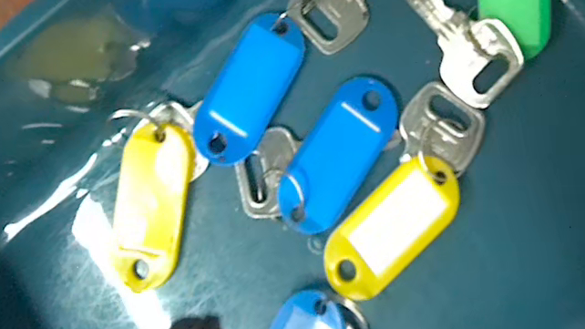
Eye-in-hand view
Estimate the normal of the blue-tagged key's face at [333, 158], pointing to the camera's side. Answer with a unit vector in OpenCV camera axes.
x=-0.22, y=0.00, z=-0.98

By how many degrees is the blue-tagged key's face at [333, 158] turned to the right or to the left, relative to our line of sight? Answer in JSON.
{"direction": "left", "degrees": 9}

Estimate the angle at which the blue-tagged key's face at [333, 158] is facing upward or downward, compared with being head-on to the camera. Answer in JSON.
{"direction": "none", "degrees": 0}

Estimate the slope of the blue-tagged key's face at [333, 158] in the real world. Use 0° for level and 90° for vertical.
3°.

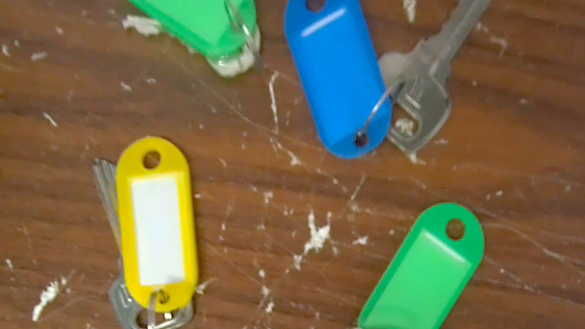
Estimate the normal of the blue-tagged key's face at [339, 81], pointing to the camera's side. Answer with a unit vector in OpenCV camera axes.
x=-0.12, y=-0.31, z=-0.94

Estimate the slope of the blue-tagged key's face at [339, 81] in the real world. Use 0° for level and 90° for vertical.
8°.

